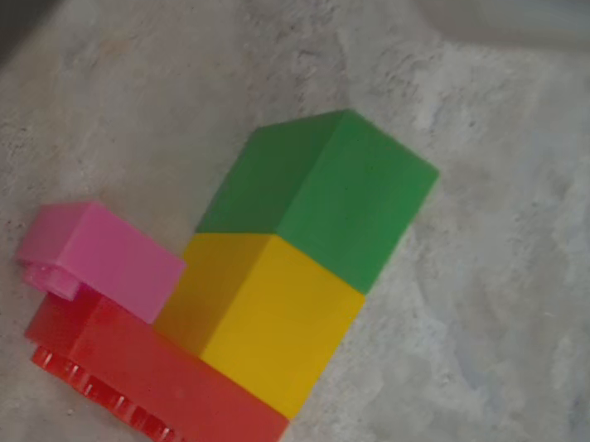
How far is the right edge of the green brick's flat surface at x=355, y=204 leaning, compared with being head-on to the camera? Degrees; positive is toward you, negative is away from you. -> -43
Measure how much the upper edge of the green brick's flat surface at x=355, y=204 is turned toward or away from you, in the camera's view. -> 1 degree toward me
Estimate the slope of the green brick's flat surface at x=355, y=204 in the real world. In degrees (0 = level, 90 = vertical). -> 4 degrees
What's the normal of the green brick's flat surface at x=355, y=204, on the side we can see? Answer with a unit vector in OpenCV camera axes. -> x=0.64, y=0.03, z=-0.77
